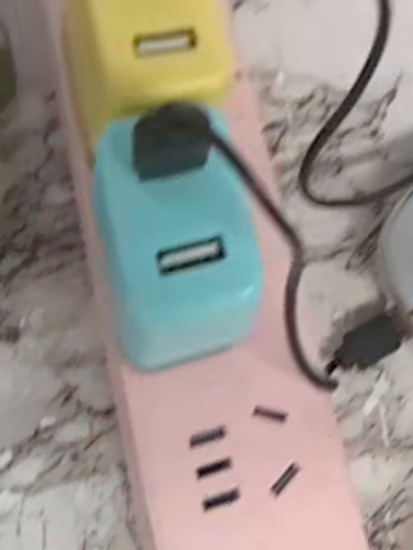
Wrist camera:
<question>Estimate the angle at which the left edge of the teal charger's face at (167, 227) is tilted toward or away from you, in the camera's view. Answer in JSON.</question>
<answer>{"direction": "toward", "degrees": 7}</answer>
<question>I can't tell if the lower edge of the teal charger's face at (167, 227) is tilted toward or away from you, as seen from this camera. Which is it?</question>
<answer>Toward</answer>
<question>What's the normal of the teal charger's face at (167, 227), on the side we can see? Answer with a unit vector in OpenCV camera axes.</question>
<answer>(0.16, -0.21, -0.97)</answer>
